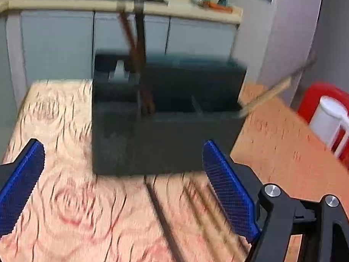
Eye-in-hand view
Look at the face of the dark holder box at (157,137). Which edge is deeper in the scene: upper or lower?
the lower edge

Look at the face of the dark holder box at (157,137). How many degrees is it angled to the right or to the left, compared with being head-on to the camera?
to the right by 14°

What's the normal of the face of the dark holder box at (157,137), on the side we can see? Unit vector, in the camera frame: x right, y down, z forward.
[0.24, 0.66, -0.72]

